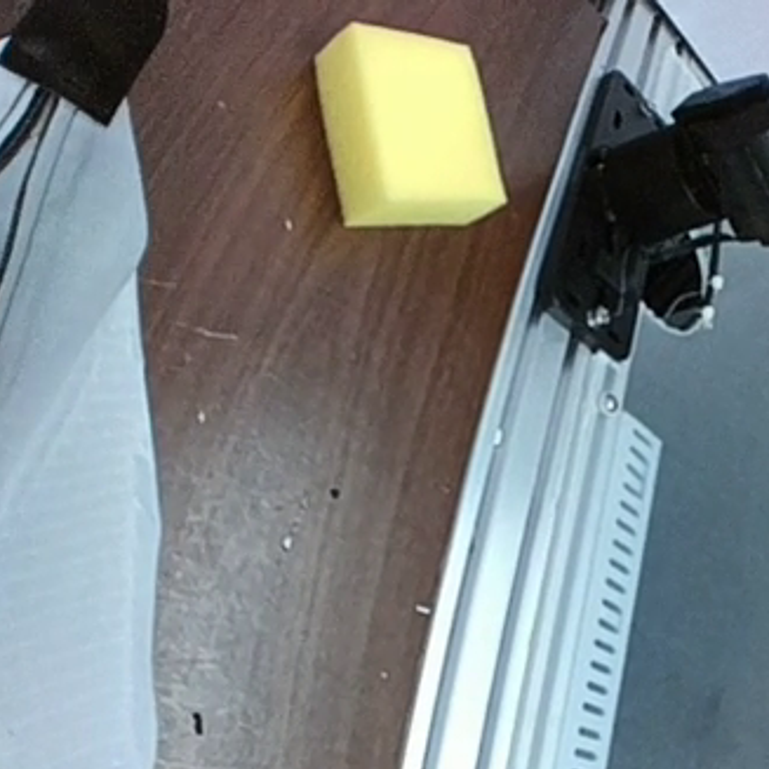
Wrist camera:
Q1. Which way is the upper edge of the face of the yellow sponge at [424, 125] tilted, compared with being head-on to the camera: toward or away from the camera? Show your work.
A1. Normal (right, down, forward): x=0.56, y=-0.20, z=-0.80
Result: Away

